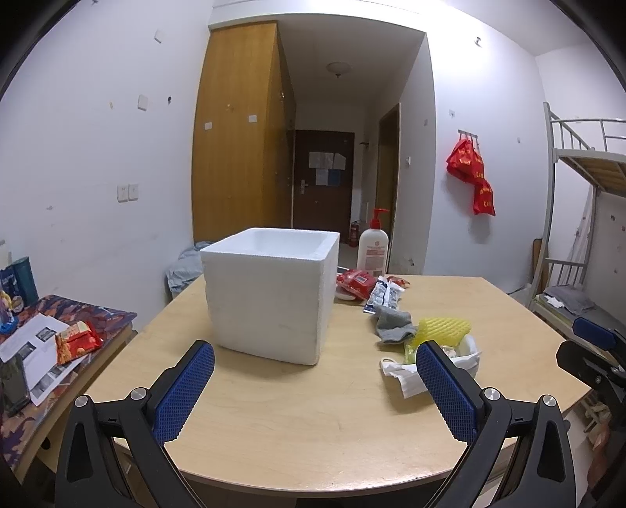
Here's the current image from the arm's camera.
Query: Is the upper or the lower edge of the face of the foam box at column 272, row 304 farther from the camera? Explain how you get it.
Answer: Normal (right, down, forward): (-0.20, 0.26, -0.94)
Result: The lower edge.
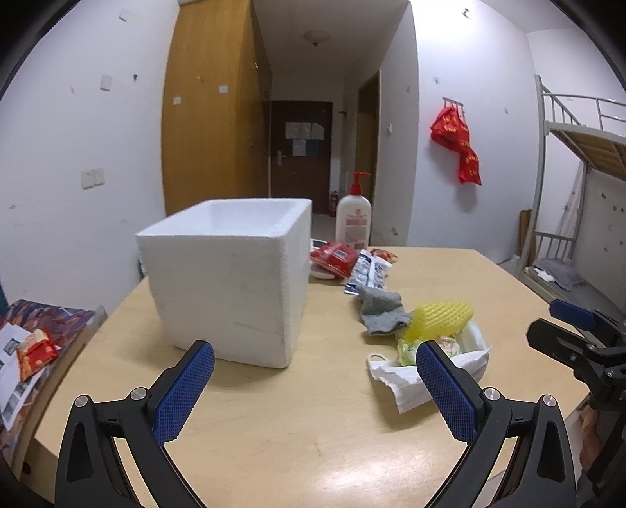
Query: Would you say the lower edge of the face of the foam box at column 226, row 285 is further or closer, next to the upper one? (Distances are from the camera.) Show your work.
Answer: Normal (right, down, forward): (-0.11, 0.38, -0.92)
Result: Further.
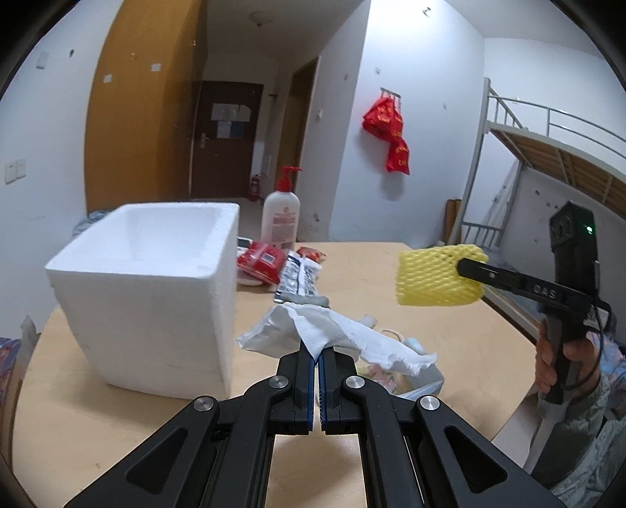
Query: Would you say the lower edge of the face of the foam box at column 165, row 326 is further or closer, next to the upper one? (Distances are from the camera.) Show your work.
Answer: Normal (right, down, forward): (0.19, 0.45, -0.87)
Result: Further.
